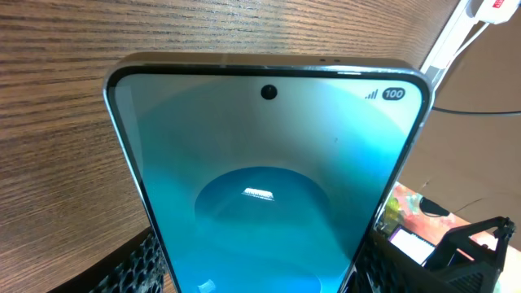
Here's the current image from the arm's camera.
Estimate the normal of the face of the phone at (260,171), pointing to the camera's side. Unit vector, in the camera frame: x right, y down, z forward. (-0.02, 0.56, -0.83)
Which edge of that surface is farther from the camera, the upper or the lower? Lower
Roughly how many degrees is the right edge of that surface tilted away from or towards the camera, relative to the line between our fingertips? Towards by 1 degree
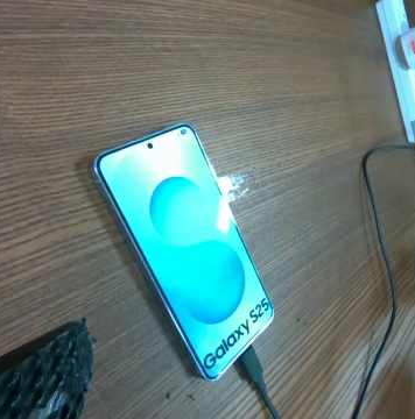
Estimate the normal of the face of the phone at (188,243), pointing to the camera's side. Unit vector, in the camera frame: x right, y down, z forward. (0.60, -0.13, -0.79)
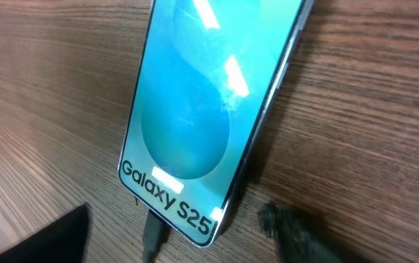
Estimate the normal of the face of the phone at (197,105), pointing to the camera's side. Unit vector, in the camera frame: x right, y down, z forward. (-0.49, 0.11, -0.86)
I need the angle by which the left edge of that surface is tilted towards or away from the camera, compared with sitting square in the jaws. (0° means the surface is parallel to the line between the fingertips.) Away by 36 degrees
